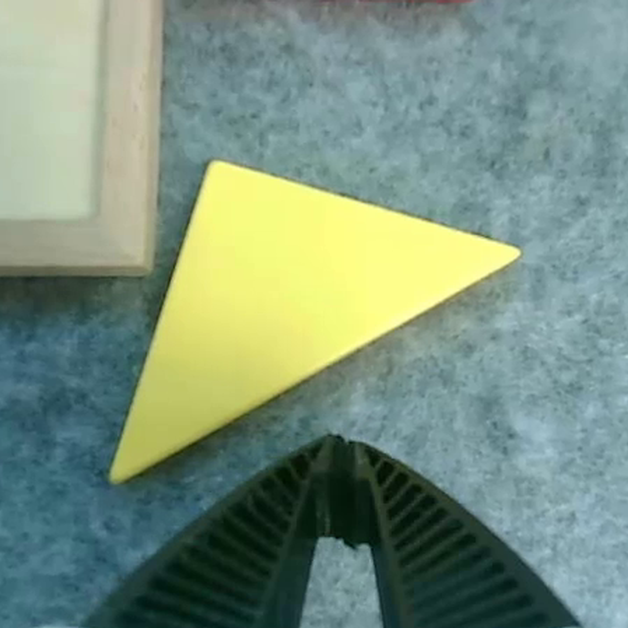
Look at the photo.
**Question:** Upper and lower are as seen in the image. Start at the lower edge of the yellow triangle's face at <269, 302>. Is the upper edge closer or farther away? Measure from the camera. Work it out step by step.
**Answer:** Normal (right, down, forward): [-0.06, -0.19, -0.98]
Result: farther away

